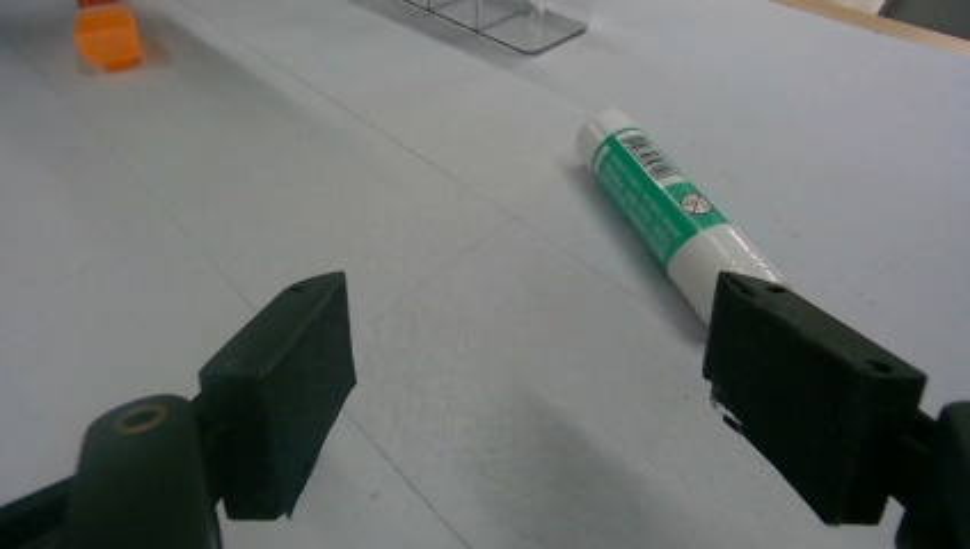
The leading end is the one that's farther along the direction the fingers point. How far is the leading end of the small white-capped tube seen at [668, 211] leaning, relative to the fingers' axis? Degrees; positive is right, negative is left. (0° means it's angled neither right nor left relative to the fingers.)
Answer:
-23
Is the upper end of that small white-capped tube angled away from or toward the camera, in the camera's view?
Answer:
away
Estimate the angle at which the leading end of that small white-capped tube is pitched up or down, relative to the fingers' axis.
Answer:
31° up
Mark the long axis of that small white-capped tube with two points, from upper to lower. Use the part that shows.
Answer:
[589, 122] and [752, 306]
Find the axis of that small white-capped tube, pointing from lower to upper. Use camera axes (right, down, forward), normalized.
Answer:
(-0.35, -0.72, 0.61)
